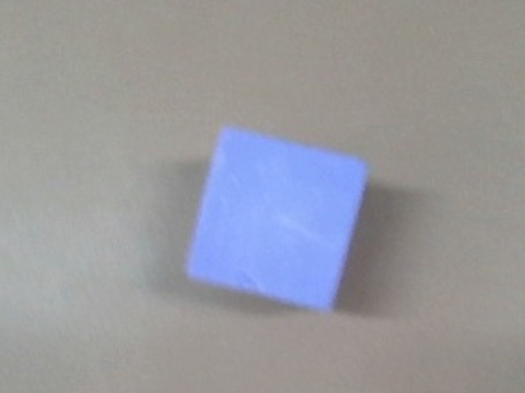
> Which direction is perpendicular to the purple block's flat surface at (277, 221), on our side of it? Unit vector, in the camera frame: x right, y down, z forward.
[-0.10, -0.15, -0.98]
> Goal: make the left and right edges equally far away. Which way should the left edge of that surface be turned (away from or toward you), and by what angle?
turn it 5 degrees toward me
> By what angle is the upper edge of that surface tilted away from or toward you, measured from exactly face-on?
7 degrees away
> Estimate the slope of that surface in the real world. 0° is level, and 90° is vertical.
1 degree
